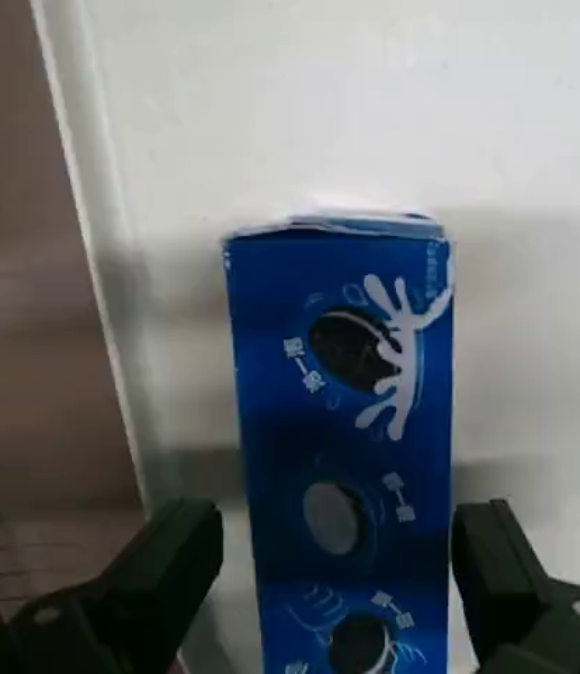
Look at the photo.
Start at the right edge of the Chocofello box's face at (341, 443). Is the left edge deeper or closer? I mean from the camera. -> Deeper.
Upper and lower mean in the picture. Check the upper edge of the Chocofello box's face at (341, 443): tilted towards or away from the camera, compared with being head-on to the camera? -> Towards the camera.
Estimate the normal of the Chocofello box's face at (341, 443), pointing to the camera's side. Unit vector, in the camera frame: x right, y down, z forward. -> (-0.28, 0.24, -0.93)
